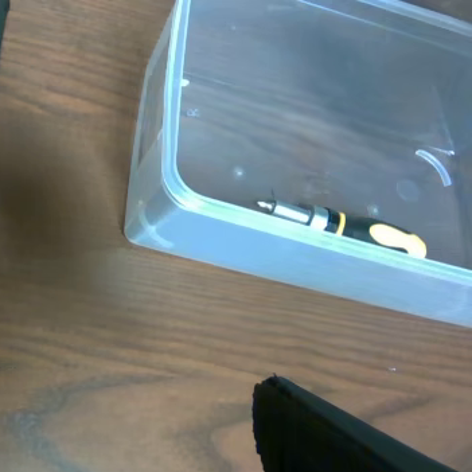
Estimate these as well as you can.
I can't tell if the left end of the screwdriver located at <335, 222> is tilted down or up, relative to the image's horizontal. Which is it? up
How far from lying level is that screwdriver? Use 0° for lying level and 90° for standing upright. 17°
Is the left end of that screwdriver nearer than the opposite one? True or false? true
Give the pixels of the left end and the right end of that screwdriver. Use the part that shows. <257, 203> and <430, 246>
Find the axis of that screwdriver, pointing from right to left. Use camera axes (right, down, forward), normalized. (-0.95, -0.28, -0.14)
